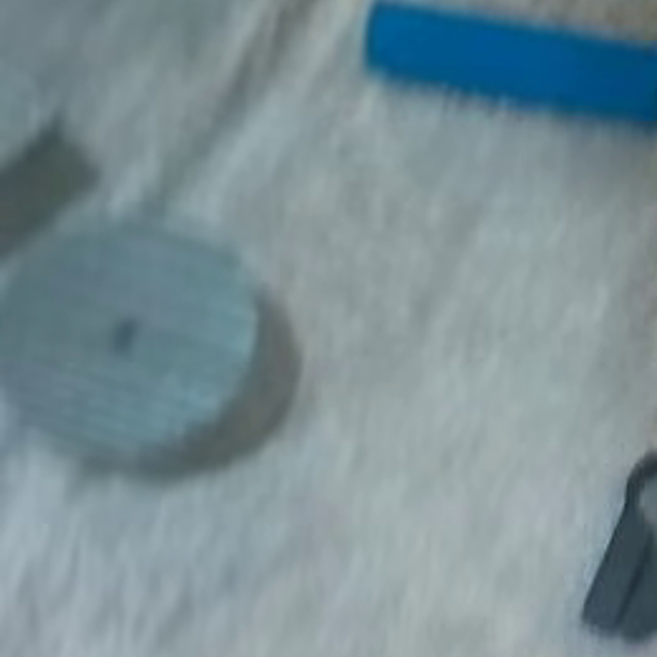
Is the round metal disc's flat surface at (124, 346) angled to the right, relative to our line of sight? No
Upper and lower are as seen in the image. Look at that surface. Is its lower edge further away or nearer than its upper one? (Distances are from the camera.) Nearer
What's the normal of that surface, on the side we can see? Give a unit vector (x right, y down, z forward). [-0.23, -0.28, -0.93]
